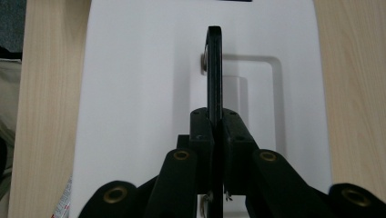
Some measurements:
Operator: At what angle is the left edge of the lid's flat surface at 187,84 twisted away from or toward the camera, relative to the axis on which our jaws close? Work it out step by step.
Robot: Normal (right, down, forward): (0.10, -0.14, -0.98)
Line between the fingertips: (1.00, 0.01, 0.01)
Result: Toward by 5°.
